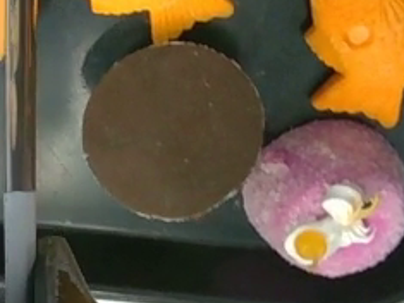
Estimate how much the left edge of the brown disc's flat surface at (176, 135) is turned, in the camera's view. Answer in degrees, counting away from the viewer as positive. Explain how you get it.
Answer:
Normal (right, down, forward): [0.01, -0.08, -1.00]
Result: 1
